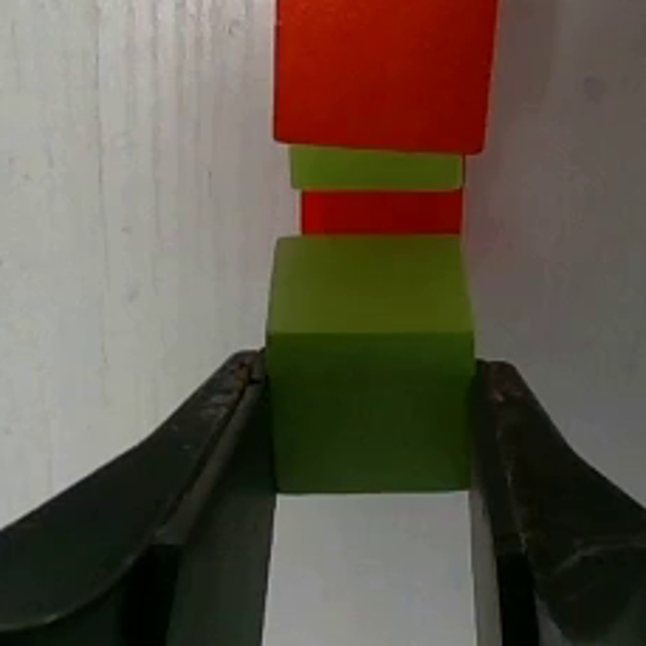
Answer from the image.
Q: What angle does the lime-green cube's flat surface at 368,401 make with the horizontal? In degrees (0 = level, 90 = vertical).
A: 6 degrees.
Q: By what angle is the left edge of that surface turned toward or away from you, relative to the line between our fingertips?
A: 2 degrees toward me.
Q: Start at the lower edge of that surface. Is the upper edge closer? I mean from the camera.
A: Yes.
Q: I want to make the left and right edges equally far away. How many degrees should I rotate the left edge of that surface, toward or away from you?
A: Turn it 1 degree toward me.
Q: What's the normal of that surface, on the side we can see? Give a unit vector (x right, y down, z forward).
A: x=-0.06, y=0.49, z=-0.87
